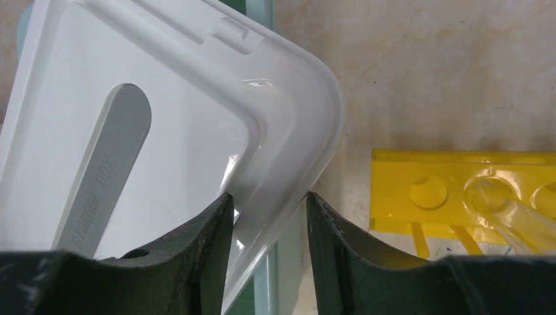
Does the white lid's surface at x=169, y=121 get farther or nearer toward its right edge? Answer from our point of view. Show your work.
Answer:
Normal (right, down, forward): [-0.29, 0.06, -0.95]
Result: nearer
